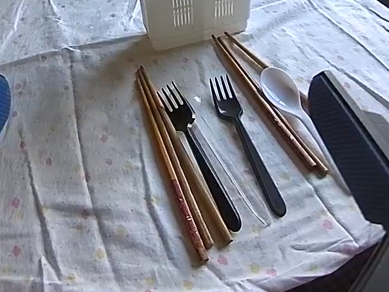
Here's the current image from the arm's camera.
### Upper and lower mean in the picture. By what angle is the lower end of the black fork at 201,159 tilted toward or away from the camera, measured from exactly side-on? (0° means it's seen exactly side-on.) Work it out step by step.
Ends: lower 237,231; upper 167,85
Axis, upper to lower (right, down, forward): [0.35, 0.76, -0.54]
Result: toward by 32 deg

